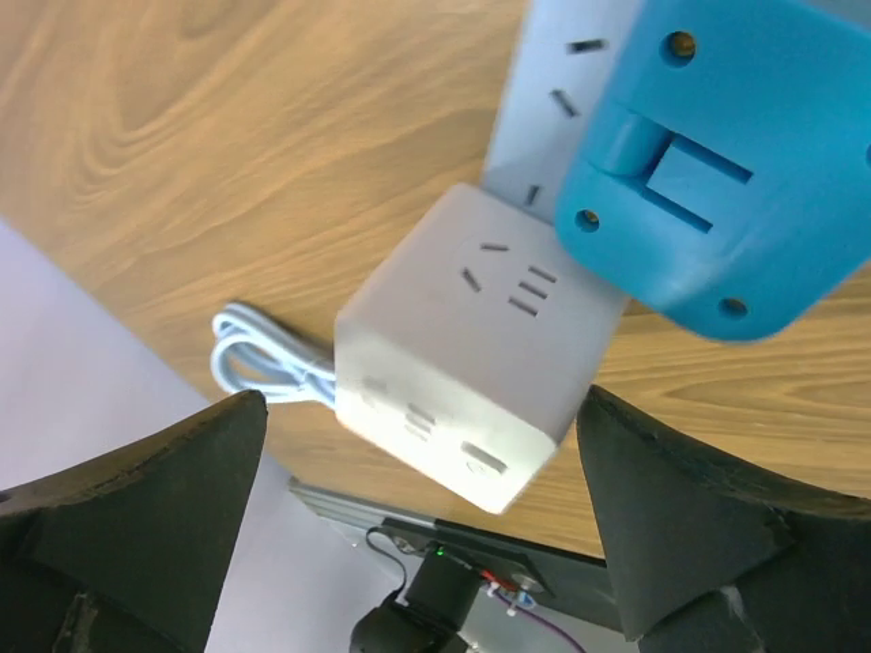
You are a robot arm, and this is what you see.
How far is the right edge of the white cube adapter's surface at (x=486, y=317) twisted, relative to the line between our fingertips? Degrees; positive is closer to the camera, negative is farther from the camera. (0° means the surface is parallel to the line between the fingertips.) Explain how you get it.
Normal (right, down, forward): x=0.07, y=-0.49, z=-0.87
Line between the fingertips: x=1.00, y=-0.01, z=-0.01
Result: -5
